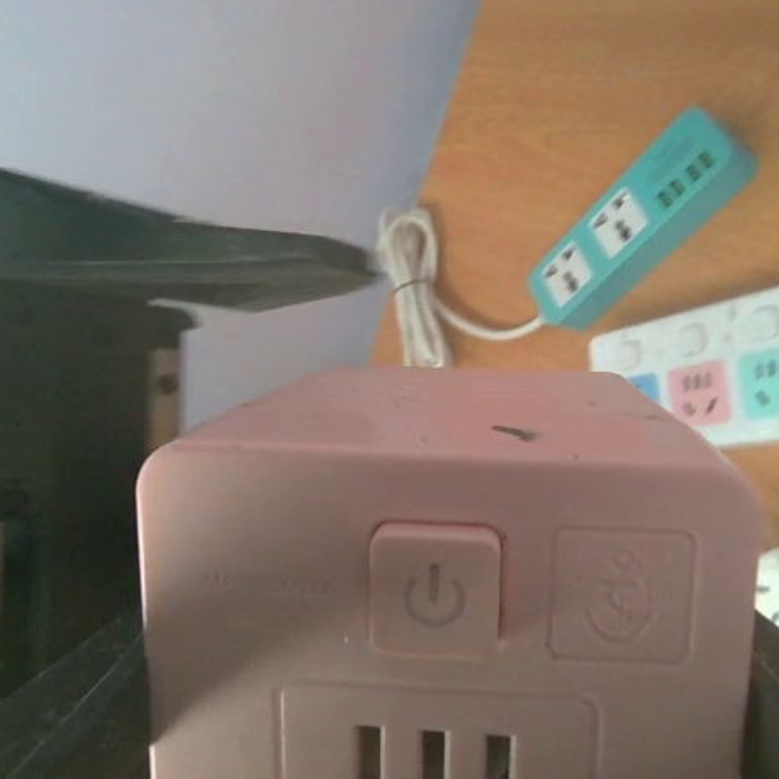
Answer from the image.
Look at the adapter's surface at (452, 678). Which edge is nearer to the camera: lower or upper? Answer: The upper edge.
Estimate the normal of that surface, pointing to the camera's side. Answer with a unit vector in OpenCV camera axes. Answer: x=-0.16, y=0.17, z=-0.97
